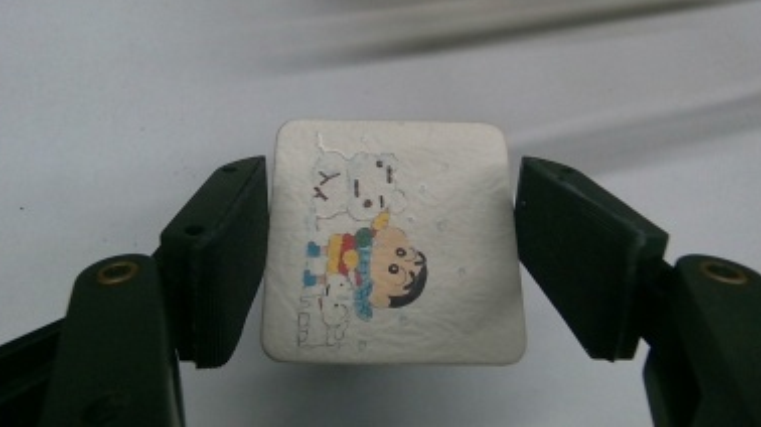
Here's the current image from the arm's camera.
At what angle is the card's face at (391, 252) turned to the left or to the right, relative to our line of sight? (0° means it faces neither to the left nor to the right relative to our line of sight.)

right by 6°

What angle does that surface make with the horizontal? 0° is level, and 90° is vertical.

5°

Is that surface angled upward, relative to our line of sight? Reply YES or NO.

YES

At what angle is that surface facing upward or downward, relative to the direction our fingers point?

up by 38°

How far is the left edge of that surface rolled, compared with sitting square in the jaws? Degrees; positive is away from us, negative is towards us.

-3

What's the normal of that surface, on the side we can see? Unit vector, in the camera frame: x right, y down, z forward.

x=0.08, y=-0.30, z=-0.95

